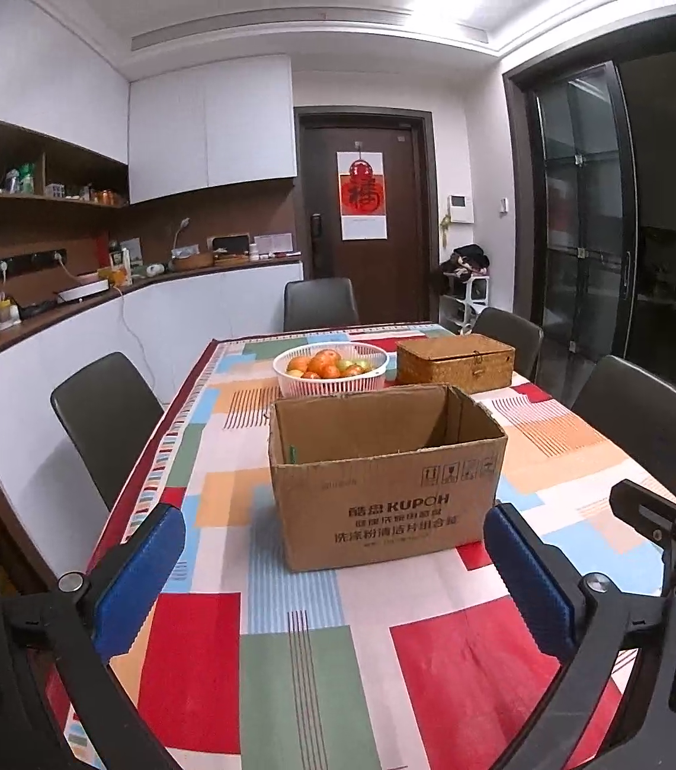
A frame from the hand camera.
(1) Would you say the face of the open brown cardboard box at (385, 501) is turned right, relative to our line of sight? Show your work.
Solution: Normal (right, down, forward): [0.13, 0.39, -0.91]
Result: yep
